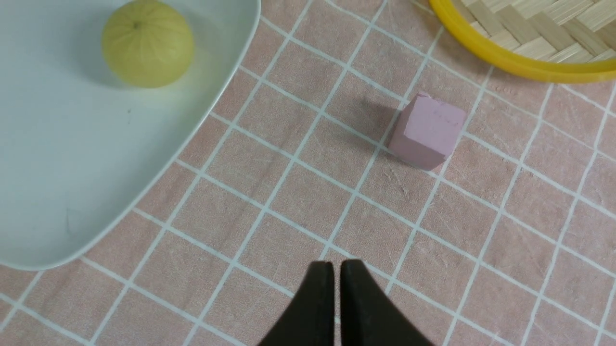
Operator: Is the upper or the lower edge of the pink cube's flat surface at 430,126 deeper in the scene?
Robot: upper
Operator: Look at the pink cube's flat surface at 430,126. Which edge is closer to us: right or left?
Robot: left
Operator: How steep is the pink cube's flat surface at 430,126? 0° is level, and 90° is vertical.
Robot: 2 degrees
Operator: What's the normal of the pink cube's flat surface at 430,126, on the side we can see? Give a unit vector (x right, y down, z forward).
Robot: [0.13, -0.28, -0.95]
